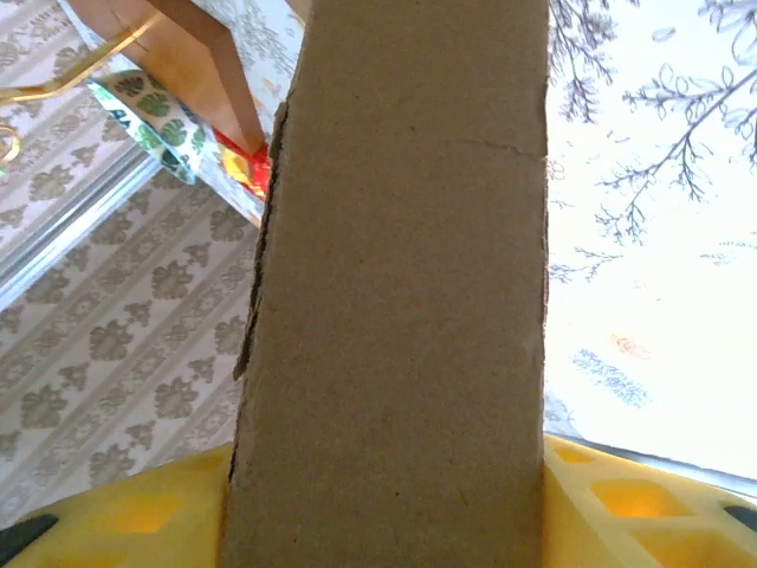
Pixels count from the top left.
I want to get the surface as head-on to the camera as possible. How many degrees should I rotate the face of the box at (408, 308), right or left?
turn it left by 6°
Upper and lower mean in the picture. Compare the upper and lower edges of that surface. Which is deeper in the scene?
the upper edge
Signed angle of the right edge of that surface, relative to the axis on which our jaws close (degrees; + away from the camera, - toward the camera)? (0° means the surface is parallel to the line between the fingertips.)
2
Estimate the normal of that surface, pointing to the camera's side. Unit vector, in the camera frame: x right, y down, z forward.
(0.03, -0.20, -0.98)
